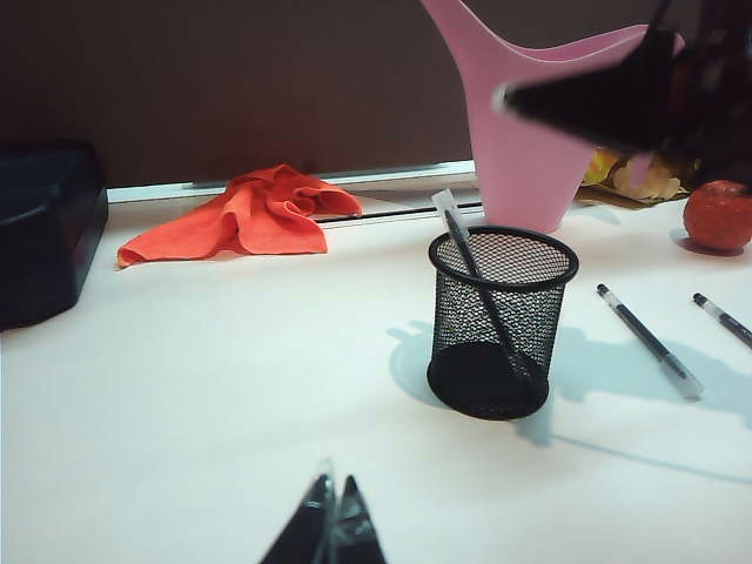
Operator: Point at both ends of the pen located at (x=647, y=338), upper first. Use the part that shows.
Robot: (x=599, y=284) and (x=700, y=397)
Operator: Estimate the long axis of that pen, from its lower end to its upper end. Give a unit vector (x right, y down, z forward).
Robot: (-0.06, -0.47, 0.88)
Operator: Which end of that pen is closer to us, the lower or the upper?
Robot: The lower end.
